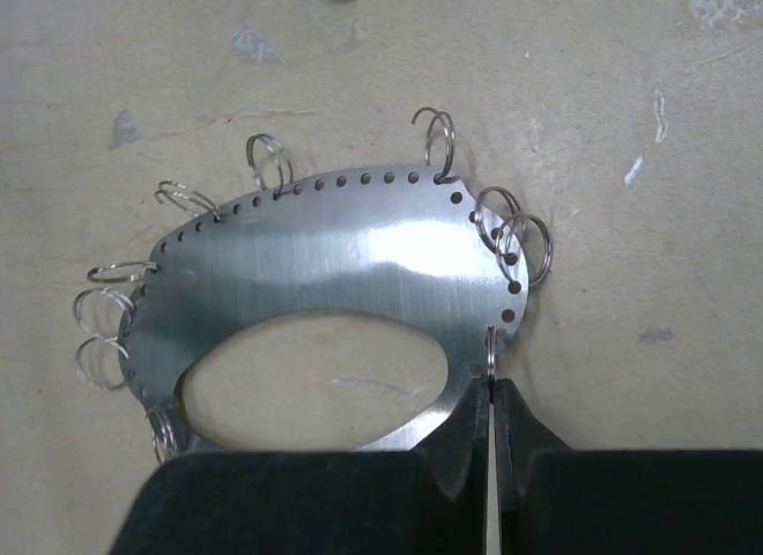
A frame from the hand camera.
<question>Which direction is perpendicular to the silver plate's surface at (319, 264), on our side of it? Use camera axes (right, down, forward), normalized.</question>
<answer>[-0.45, -0.03, -0.89]</answer>
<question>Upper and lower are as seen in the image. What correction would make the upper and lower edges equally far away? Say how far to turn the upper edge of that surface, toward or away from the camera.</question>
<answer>Turn it 4 degrees toward the camera</answer>
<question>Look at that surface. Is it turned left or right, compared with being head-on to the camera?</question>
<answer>Left</answer>
